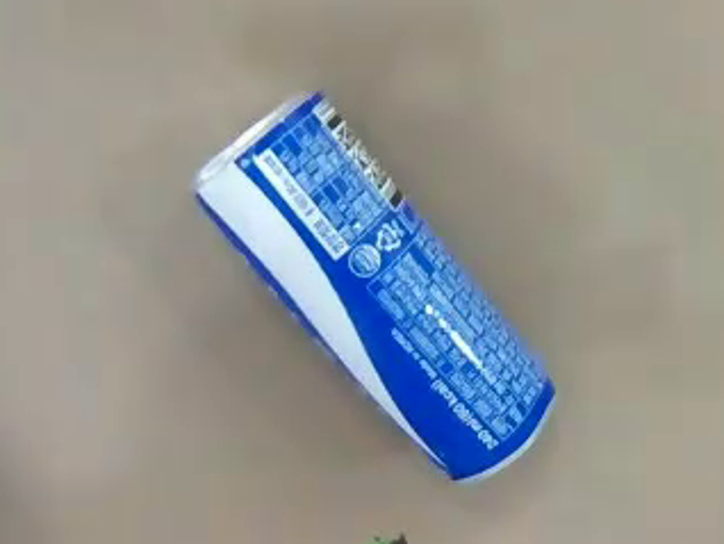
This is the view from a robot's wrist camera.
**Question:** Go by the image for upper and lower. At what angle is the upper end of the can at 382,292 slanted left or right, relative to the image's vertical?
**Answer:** 39° left

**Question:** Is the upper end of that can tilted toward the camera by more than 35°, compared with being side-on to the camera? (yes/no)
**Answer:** no

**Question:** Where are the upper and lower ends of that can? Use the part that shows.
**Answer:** 250,127 and 519,453

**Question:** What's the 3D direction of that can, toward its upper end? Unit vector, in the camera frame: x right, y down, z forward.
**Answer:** (-0.62, -0.75, -0.21)

